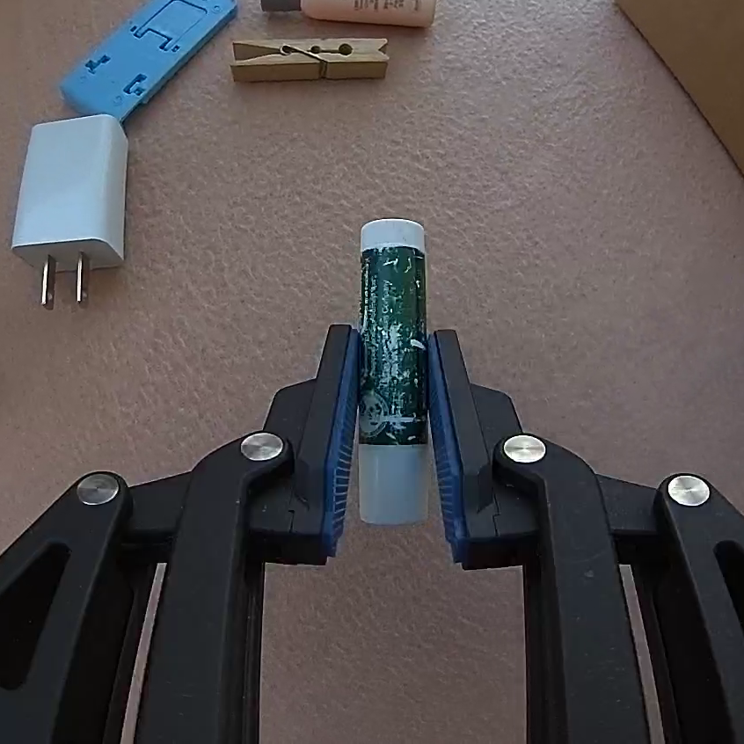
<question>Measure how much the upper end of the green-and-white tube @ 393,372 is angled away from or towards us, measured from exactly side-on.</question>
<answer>4° away</answer>
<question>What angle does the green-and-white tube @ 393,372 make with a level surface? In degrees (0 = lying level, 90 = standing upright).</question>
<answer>4°</answer>
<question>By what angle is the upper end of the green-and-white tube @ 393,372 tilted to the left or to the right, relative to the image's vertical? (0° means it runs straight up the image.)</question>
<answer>1° left</answer>
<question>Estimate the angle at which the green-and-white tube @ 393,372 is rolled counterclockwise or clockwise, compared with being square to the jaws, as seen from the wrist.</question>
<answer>1° CCW</answer>
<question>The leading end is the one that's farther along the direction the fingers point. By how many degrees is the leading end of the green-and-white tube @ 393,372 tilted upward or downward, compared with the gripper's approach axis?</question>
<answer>53° up</answer>
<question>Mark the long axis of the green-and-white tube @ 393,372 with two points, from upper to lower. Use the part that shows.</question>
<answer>391,219 and 396,524</answer>
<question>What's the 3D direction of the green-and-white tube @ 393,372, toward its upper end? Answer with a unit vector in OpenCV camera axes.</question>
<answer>x=-0.01, y=-1.00, z=0.07</answer>
